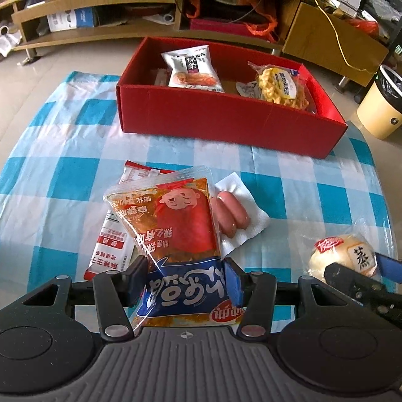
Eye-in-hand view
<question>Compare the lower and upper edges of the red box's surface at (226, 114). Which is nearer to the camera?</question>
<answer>The upper edge.</answer>
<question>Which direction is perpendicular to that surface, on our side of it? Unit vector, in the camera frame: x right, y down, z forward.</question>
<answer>[-0.01, 0.86, -0.51]</answer>
